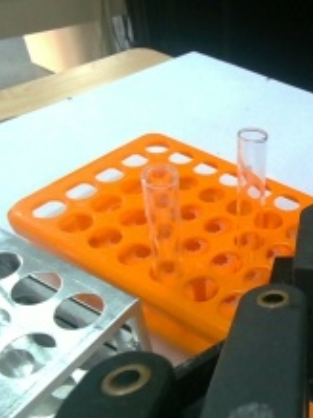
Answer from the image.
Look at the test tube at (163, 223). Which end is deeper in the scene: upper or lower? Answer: Lower.
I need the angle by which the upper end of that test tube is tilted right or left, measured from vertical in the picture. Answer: 3° left.
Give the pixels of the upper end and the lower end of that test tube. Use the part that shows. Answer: (160, 165) and (166, 281)
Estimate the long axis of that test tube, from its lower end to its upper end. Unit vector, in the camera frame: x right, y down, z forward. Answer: x=-0.04, y=-0.71, z=-0.70
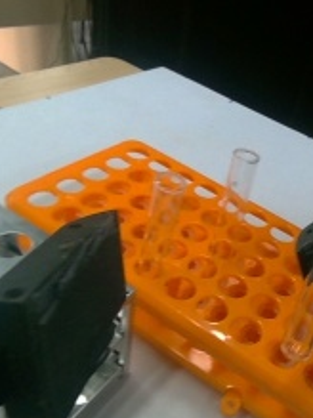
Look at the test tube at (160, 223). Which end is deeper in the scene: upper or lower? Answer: Lower.
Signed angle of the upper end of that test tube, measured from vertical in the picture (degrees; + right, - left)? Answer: 16
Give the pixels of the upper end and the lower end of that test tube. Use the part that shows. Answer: (175, 172) and (145, 275)
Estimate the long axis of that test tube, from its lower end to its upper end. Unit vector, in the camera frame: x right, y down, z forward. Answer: x=0.17, y=-0.66, z=-0.73
